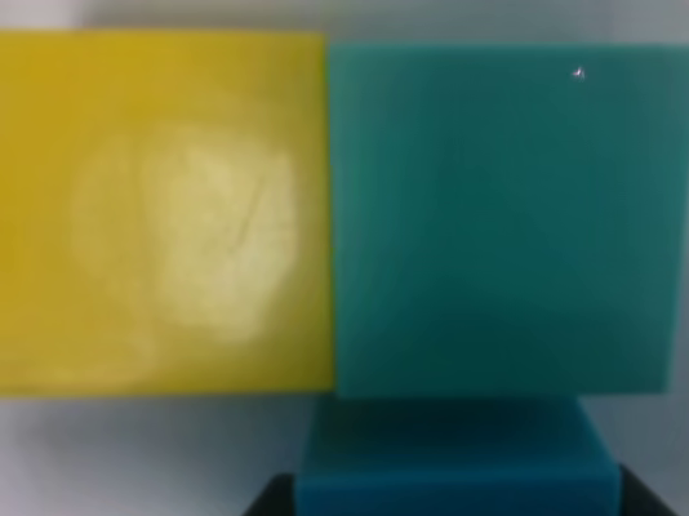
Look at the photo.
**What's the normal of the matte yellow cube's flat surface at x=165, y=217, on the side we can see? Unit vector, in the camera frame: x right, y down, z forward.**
(-0.02, 0.17, -0.98)

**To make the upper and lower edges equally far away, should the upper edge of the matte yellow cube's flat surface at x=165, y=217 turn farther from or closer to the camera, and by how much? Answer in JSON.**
{"turn": "farther", "degrees": 7}

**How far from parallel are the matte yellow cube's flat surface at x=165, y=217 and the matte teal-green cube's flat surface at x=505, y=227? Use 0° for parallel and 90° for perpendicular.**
2 degrees

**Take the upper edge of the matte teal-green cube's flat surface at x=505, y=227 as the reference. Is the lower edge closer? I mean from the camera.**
No

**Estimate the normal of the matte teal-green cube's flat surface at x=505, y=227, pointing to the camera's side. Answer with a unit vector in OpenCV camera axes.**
(-0.04, 0.19, -0.98)

